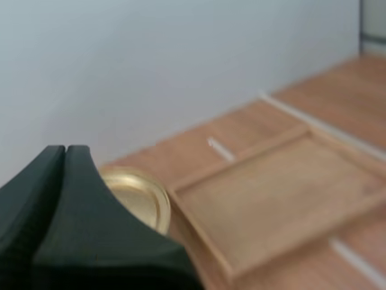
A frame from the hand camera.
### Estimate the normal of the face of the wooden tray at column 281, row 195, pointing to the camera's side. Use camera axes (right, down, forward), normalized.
(-0.16, -0.67, -0.72)

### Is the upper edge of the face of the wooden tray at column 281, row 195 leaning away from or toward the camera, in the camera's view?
Away.

